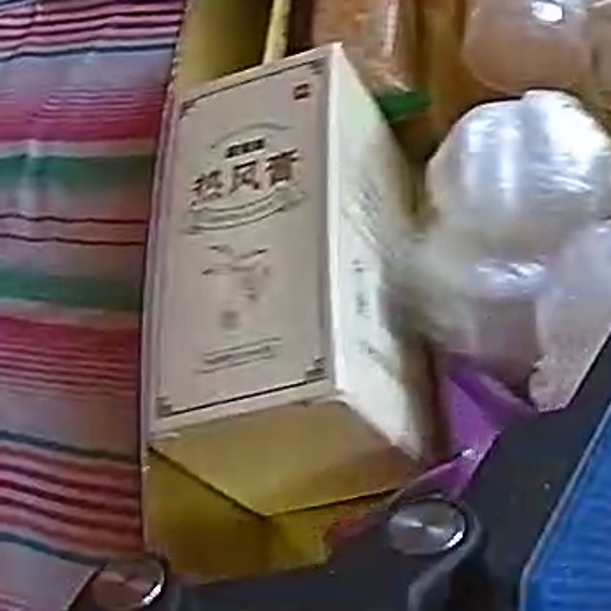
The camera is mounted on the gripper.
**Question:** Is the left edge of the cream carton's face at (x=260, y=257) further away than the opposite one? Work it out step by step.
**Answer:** Normal (right, down, forward): (-0.46, -0.47, -0.75)
Result: yes

